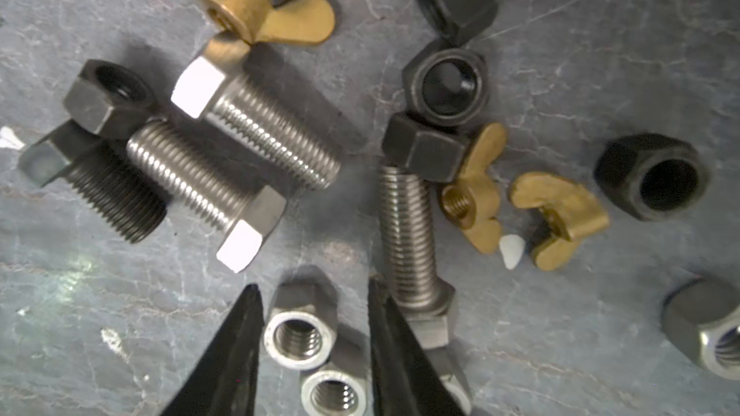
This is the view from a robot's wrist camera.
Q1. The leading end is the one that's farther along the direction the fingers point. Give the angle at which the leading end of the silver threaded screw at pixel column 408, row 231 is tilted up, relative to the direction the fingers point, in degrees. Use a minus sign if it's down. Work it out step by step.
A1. Ends: upper column 399, row 162; lower column 417, row 309
Axis, lower to upper (right, down, forward): [-0.12, -0.90, -0.41]
Fingers: [-0.15, -0.64, 0.75]
Result: 73

